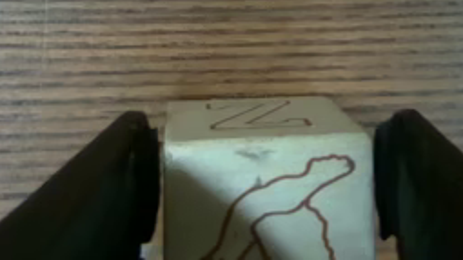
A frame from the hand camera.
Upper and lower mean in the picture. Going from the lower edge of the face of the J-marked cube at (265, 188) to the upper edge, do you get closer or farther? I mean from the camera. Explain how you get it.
Normal (right, down, forward): [0.07, 0.25, -0.97]
Result: closer
